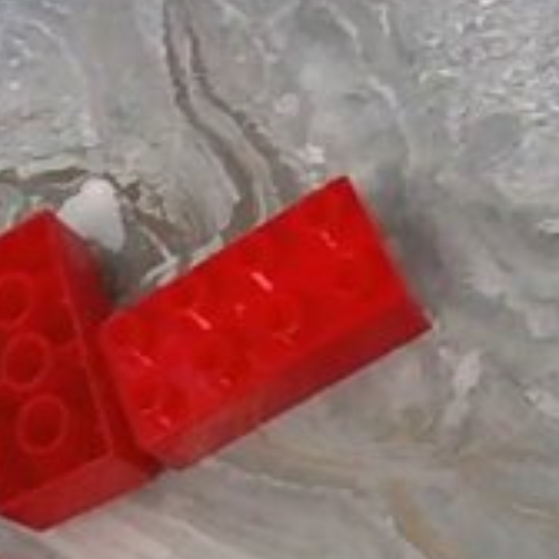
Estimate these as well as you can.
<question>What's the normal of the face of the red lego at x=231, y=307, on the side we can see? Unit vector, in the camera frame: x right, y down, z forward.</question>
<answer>[-0.37, -0.34, -0.86]</answer>
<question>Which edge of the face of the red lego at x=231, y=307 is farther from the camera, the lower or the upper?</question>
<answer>the upper edge</answer>
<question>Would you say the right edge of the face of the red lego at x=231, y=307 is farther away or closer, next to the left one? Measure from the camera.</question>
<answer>closer</answer>
